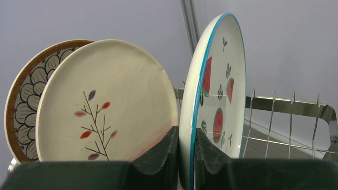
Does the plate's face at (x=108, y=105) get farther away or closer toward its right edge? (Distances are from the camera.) Farther away
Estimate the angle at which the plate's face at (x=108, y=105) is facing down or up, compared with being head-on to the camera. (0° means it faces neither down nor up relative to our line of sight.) Down by 2°
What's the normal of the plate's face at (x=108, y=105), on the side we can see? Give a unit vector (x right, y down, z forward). (0.81, 0.00, -0.59)
